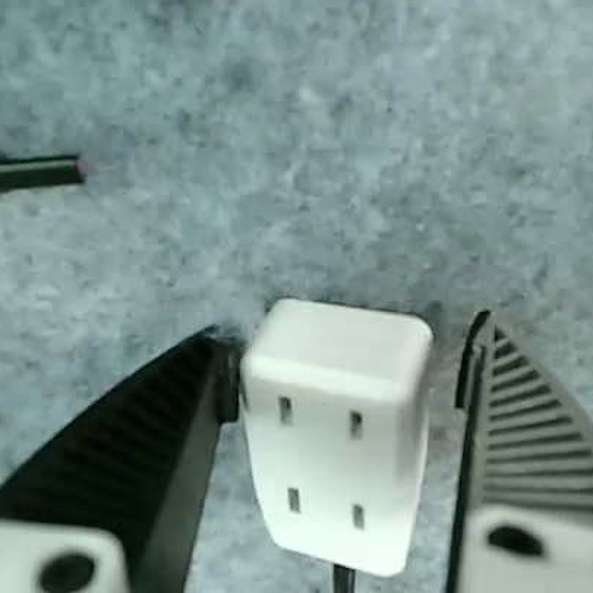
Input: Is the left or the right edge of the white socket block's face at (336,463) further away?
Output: left
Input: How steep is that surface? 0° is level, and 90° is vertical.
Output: 23 degrees
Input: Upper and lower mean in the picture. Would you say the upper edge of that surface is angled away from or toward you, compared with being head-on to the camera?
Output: toward
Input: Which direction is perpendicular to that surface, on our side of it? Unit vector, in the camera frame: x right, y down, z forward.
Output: (-0.28, 0.58, -0.76)
